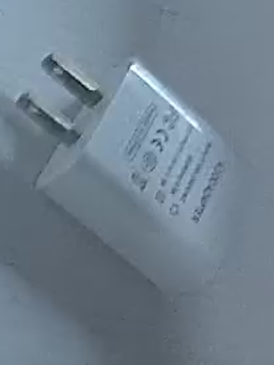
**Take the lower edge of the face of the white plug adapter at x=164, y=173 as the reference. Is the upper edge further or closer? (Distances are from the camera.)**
Further

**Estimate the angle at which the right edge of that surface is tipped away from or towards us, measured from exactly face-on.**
36° away from us

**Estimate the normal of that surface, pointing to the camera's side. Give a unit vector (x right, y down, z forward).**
(0.55, -0.25, -0.80)

